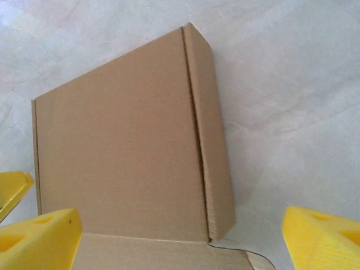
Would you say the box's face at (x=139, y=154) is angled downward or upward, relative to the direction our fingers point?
upward
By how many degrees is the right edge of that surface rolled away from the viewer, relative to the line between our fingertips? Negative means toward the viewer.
-30
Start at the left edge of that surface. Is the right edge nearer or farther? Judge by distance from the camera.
nearer
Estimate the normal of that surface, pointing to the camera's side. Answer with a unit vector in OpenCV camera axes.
x=-0.51, y=-0.02, z=-0.86
